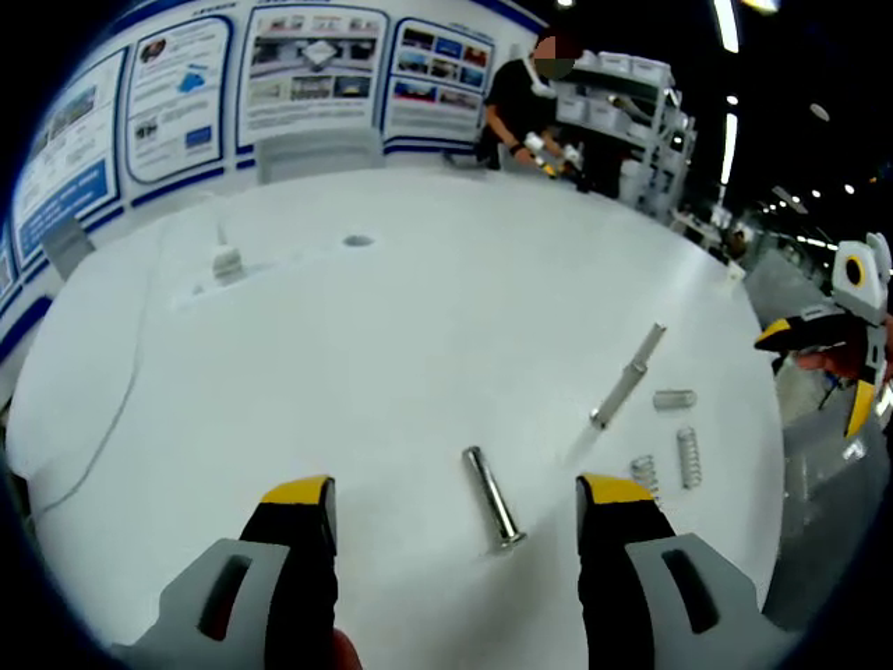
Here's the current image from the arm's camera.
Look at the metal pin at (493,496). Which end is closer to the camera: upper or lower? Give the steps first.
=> Ends: lower (514,546); upper (472,446)
Axis, upper to lower (right, down, forward): x=0.29, y=0.62, z=-0.73
Result: lower
